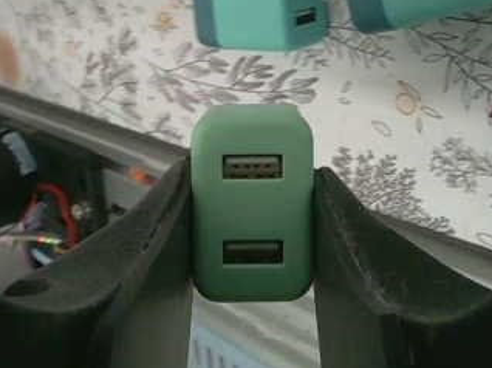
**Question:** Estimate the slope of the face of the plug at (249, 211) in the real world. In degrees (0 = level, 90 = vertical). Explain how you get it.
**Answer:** Normal (right, down, forward): x=0.00, y=0.17, z=-0.99
Up: x=-0.71, y=0.34, z=-0.62
Result: 48°

